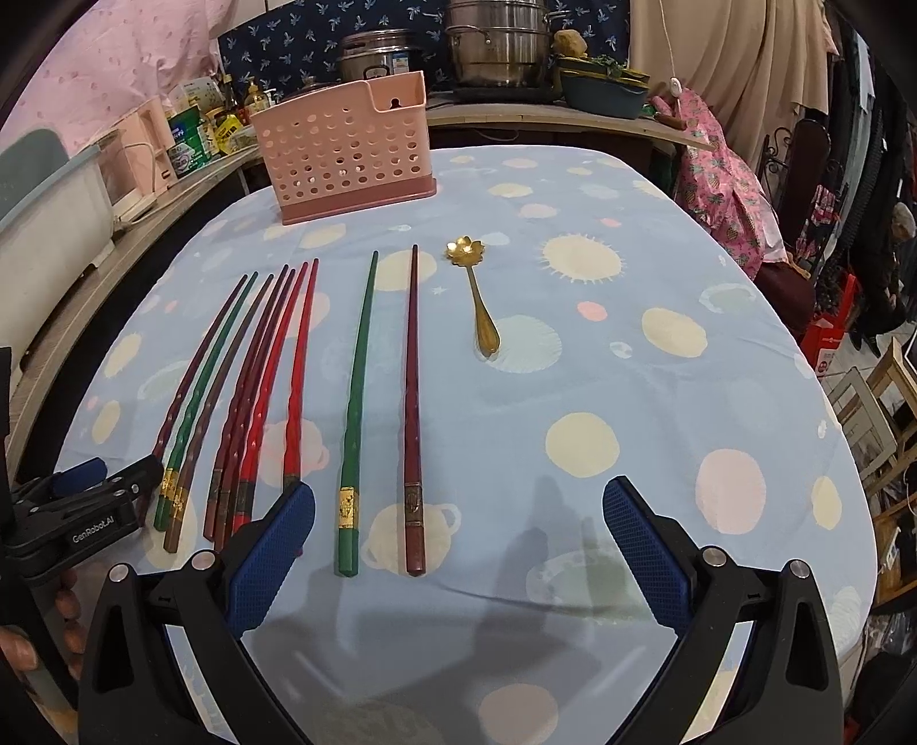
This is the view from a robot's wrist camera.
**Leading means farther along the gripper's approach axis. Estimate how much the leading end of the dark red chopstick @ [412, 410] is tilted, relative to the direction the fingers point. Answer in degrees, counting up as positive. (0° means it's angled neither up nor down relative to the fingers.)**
37

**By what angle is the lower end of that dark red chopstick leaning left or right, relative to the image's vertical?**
0 degrees

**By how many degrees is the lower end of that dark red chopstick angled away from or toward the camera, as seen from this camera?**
toward the camera by 44 degrees

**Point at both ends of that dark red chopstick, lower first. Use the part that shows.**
[416, 576] and [415, 244]

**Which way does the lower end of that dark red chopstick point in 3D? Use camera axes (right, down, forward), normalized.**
(0.08, 0.76, -0.64)

